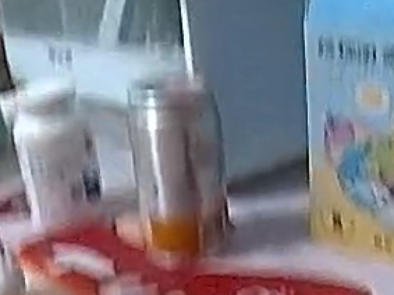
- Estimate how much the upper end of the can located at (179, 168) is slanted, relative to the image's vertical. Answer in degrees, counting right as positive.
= -5
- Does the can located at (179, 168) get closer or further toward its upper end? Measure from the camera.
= closer
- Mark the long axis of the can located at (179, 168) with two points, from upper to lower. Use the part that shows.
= (170, 76) and (188, 262)
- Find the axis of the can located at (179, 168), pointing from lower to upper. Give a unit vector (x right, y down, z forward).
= (-0.07, -0.96, -0.28)
